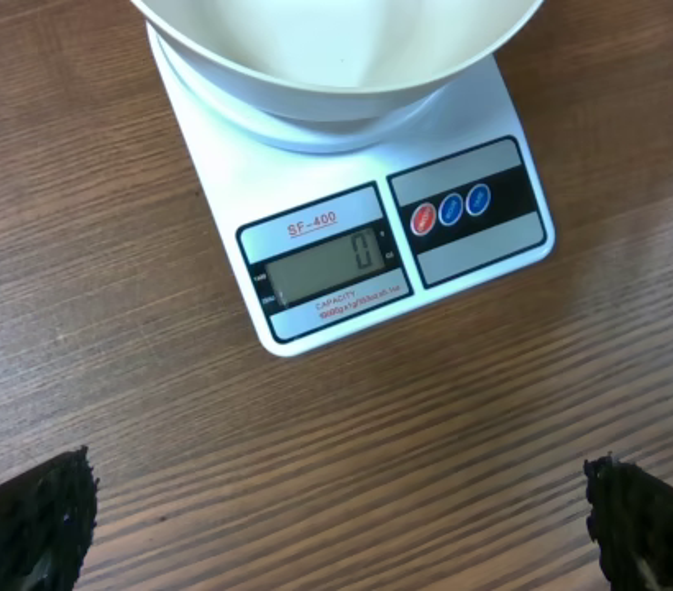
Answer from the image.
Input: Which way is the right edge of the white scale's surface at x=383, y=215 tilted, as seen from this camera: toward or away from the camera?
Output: Away.
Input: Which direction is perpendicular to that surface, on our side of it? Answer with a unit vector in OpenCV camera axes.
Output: (0.14, 0.02, -0.99)
